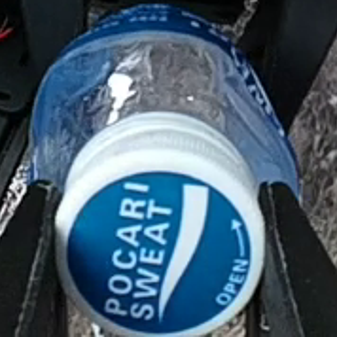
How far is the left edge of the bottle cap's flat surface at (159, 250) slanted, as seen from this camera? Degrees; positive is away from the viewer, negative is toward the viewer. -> 2
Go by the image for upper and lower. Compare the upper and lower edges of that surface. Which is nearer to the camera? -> upper
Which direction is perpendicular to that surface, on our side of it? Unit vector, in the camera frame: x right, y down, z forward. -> x=-0.01, y=0.35, z=-0.94
